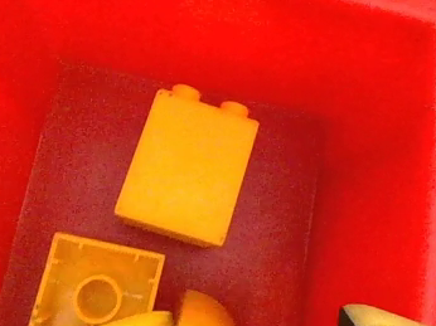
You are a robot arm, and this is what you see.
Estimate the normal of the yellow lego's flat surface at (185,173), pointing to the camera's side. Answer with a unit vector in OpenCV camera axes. x=0.10, y=-0.22, z=-0.97
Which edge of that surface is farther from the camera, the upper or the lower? The upper edge.
